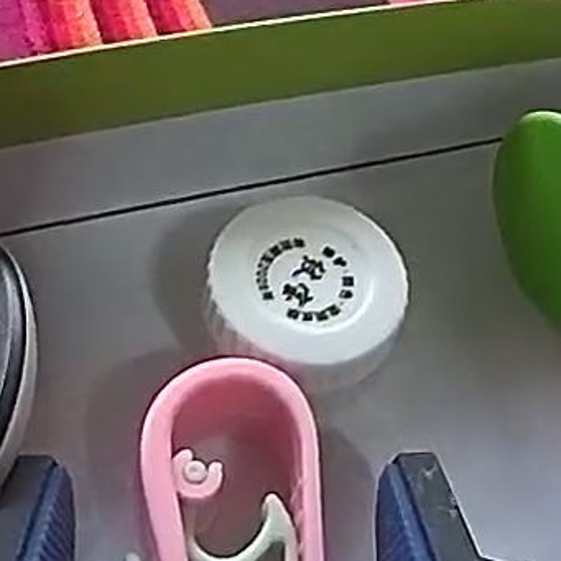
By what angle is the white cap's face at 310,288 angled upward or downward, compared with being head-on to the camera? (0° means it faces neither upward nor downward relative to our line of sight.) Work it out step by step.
Normal (right, down, forward): x=0.14, y=-0.52, z=-0.84
Result: 32 deg upward
